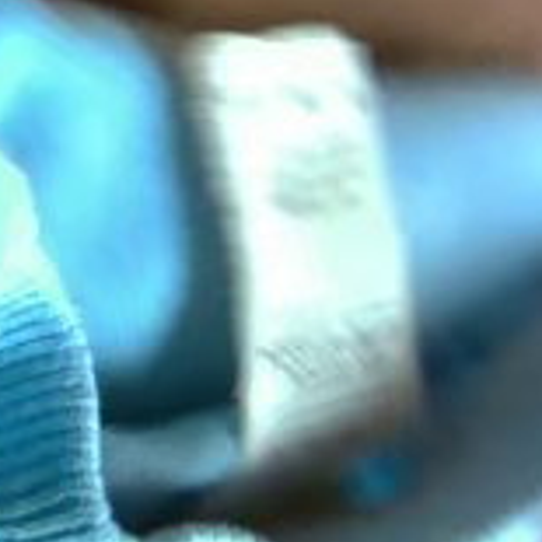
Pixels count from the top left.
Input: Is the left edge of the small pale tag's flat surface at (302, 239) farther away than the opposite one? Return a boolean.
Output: False
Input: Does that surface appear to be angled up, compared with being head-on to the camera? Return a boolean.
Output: False
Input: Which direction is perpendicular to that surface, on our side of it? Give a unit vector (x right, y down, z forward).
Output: [0.75, 0.28, -0.60]
